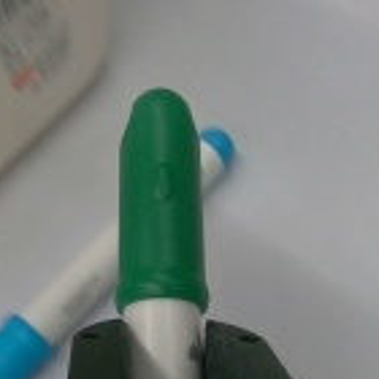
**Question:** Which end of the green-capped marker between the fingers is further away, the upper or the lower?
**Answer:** The upper end

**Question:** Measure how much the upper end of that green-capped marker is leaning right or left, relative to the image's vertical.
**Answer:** 3 degrees right

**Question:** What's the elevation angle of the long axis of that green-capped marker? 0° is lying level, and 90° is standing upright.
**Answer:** 4 degrees

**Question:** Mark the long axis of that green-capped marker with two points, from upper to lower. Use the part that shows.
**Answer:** 169,90 and 159,310

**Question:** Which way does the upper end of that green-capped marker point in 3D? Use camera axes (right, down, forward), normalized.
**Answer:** x=0.01, y=-0.85, z=0.53

